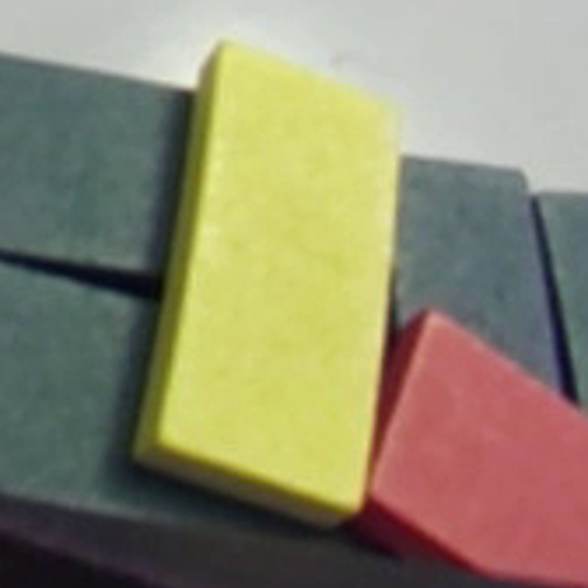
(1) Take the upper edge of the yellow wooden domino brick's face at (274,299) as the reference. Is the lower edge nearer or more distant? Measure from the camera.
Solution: Nearer
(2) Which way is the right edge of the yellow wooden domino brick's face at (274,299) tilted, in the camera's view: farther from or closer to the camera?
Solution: Farther
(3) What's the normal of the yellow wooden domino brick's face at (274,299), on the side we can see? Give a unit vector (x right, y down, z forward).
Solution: [0.46, -0.39, -0.80]
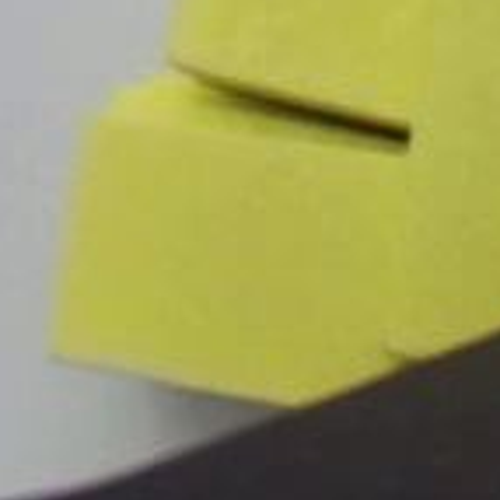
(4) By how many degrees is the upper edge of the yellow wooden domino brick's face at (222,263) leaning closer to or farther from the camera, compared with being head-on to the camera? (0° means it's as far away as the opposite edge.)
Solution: Farther by 6 deg
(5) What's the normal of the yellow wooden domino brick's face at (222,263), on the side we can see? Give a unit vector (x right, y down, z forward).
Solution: [-0.30, -0.11, -0.95]
